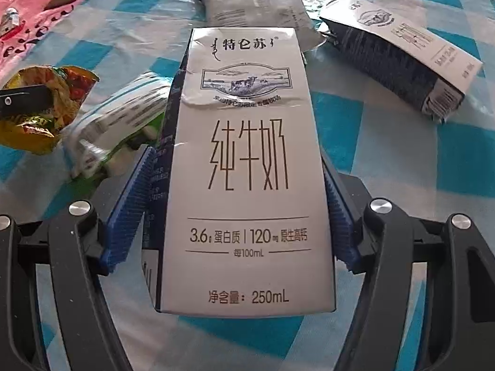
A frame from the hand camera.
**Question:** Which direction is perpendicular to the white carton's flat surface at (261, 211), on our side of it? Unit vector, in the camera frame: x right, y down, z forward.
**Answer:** x=0.02, y=-0.34, z=-0.94

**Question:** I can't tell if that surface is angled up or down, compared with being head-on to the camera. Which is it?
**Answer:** up

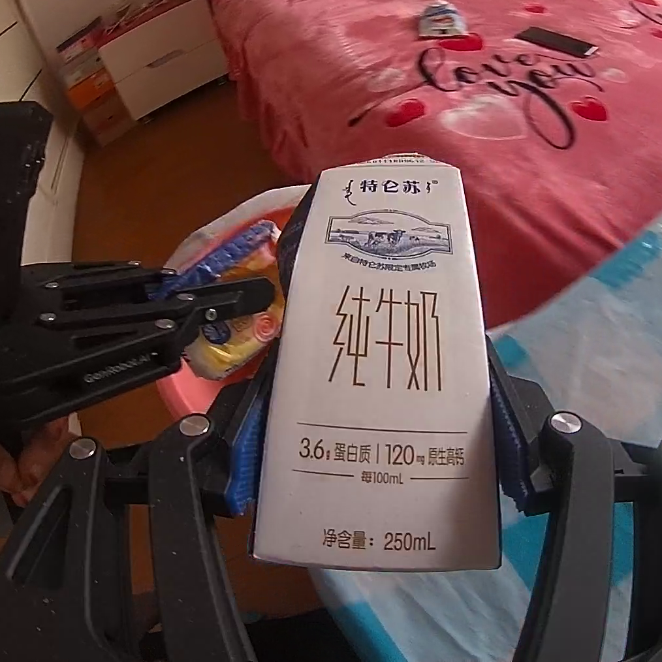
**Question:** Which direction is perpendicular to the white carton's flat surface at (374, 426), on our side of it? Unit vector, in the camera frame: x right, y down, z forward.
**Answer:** x=-0.03, y=-0.43, z=-0.90

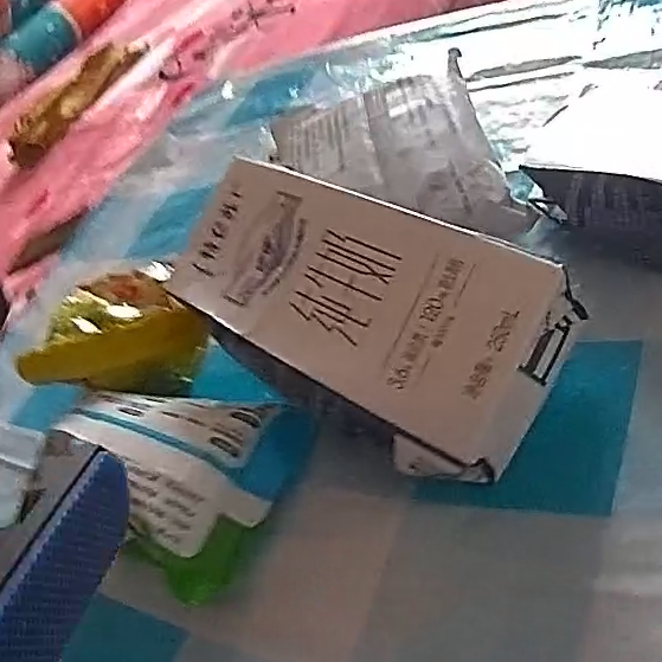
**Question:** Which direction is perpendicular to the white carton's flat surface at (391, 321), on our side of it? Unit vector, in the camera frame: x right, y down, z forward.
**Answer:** x=-0.54, y=-0.27, z=-0.80

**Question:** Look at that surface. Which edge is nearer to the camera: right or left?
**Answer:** right

